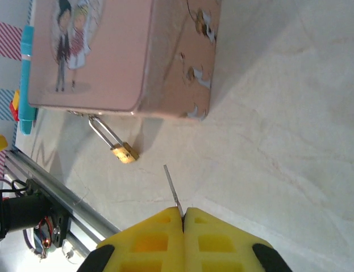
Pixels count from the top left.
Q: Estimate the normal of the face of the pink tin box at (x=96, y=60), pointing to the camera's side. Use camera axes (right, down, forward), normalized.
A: x=-0.64, y=-0.05, z=-0.77
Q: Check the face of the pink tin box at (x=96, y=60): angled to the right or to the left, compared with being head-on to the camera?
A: left
